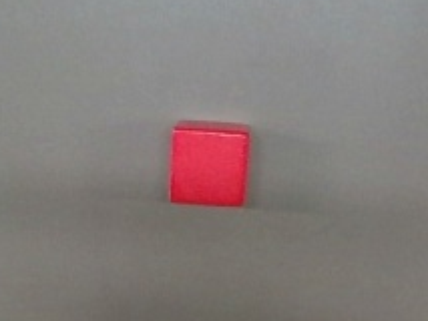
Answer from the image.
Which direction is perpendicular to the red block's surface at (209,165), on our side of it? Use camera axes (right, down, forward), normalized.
x=-0.02, y=0.13, z=-0.99
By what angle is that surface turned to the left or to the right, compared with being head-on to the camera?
left by 2°
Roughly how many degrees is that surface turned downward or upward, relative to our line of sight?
down by 8°
